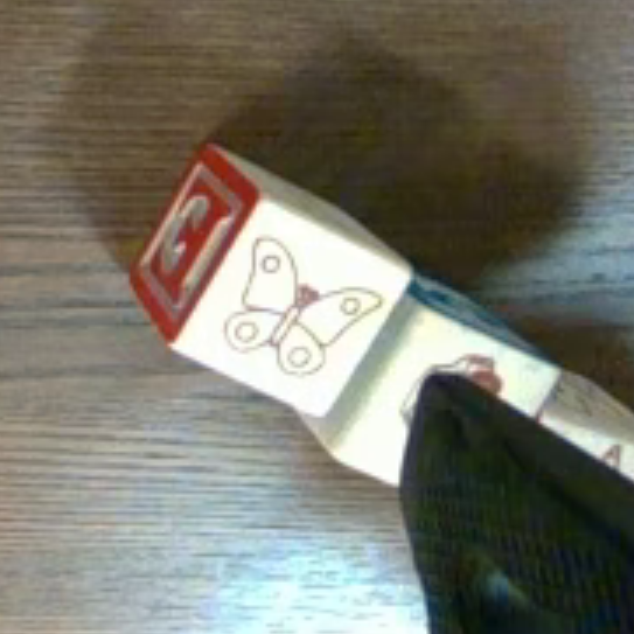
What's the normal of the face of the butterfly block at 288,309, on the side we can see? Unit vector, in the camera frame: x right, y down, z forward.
[0.36, 0.42, -0.83]

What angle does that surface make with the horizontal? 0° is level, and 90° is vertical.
1 degree.

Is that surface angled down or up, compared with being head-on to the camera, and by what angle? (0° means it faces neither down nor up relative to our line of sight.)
Down by 26 degrees.

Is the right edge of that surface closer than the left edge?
Nope.

